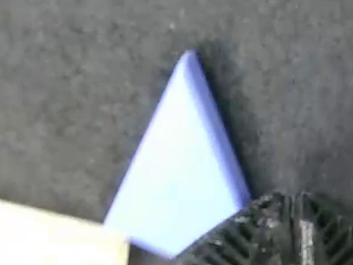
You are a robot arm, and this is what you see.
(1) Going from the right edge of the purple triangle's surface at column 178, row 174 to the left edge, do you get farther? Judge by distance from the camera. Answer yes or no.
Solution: Yes.
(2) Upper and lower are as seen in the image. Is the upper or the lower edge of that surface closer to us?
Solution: Upper.
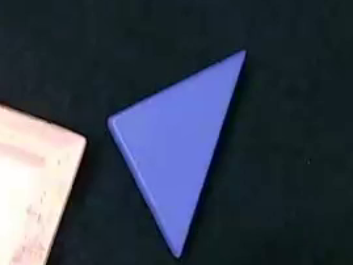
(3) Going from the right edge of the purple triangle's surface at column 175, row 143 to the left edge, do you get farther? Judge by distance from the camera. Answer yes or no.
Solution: No.
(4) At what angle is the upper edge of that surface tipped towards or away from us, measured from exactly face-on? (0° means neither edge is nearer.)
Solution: Away by 9 degrees.
